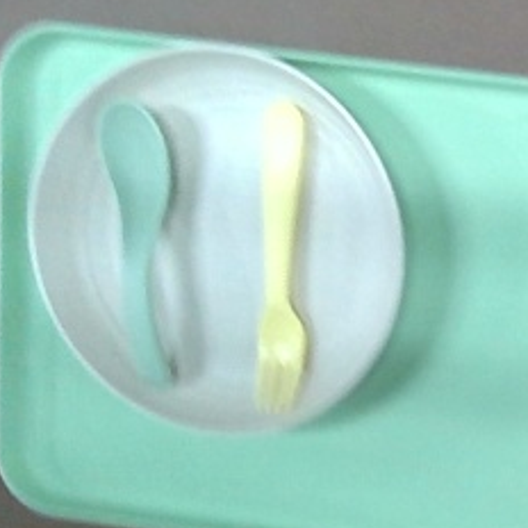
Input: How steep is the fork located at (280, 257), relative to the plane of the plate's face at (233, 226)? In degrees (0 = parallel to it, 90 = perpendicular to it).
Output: 2°
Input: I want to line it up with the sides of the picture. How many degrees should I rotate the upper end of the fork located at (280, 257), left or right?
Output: turn it 1° left
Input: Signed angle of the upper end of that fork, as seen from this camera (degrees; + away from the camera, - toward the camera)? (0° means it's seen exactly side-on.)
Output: -5
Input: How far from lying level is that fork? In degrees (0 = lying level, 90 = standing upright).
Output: 1°
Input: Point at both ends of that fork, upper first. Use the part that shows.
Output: (283, 98) and (278, 413)
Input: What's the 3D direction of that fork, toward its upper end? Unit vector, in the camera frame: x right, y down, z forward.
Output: (0.02, -1.00, -0.09)
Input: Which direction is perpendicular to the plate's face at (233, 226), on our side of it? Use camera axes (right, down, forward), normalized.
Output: (-0.51, 0.09, -0.86)
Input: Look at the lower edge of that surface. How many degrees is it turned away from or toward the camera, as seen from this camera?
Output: 4° away
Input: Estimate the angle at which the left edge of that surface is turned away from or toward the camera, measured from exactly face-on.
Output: 32° away
